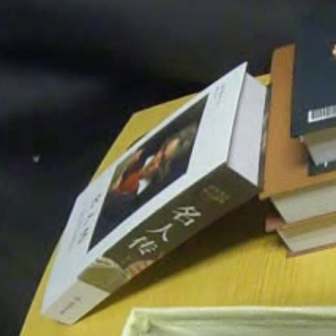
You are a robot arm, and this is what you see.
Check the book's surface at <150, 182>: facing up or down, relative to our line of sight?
up
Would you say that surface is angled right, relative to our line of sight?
no
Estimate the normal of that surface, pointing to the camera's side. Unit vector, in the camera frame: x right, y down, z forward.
x=-0.75, y=-0.55, z=-0.35
